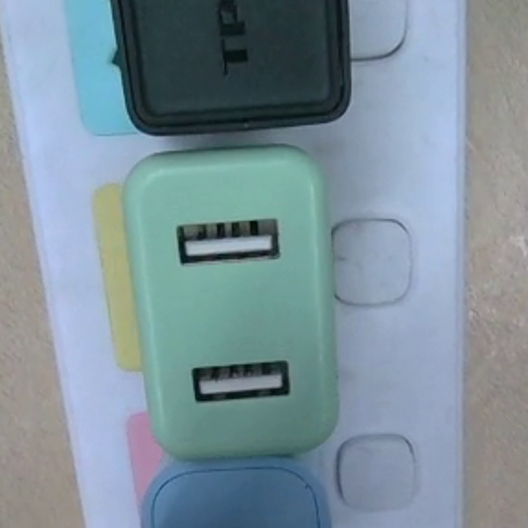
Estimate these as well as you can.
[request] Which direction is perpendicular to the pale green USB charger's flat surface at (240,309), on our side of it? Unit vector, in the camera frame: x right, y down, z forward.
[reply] [0.00, 0.12, -0.99]
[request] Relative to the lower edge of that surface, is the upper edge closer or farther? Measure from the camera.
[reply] Closer.
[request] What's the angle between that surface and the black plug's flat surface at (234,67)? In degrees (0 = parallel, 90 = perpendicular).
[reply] 4 deg.
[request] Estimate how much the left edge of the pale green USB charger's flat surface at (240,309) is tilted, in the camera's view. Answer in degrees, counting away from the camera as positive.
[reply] 2
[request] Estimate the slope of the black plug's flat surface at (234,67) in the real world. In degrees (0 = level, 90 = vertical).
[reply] 3 deg.
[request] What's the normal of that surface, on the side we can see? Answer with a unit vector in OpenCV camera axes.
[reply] [0.02, 0.20, -0.98]
